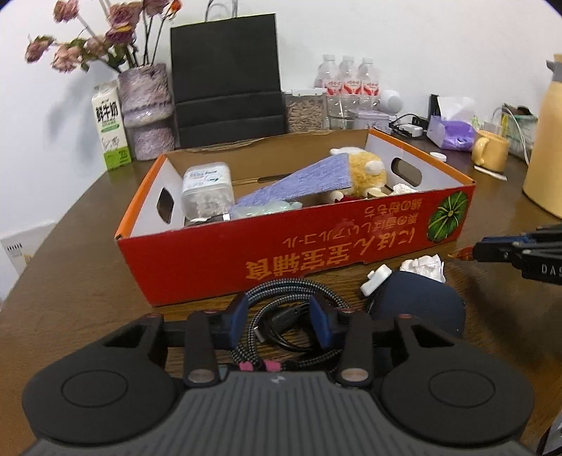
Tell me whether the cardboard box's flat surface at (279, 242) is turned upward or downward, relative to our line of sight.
downward
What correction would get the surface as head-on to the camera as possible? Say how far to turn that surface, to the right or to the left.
turn it to the left by 18 degrees
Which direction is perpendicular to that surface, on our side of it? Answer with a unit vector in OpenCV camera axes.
[0.25, 0.57, -0.79]
